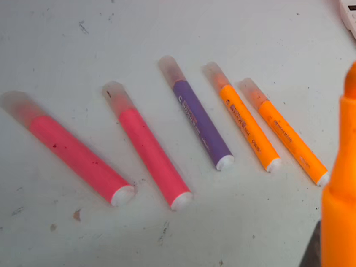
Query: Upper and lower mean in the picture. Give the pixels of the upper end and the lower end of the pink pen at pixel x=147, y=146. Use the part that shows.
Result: x=108, y=82 and x=184, y=206
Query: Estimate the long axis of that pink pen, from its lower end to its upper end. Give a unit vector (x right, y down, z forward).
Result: [-0.45, -0.68, 0.57]
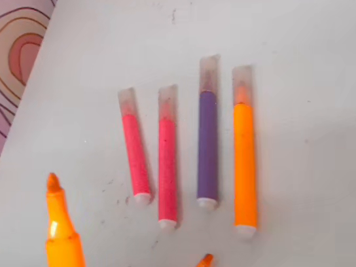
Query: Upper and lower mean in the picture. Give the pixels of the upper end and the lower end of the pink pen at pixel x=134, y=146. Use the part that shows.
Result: x=125, y=89 and x=144, y=205
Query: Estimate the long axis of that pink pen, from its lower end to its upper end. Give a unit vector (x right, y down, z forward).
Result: [-0.20, -0.72, 0.66]
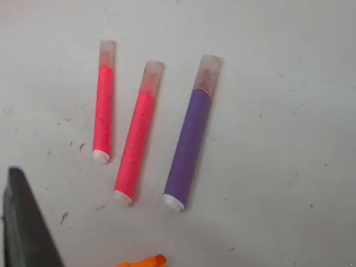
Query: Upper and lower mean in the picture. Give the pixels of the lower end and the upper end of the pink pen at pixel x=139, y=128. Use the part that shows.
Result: x=122, y=202 and x=155, y=60
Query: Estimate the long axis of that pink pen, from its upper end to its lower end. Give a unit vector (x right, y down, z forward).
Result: [-0.21, 0.85, -0.48]
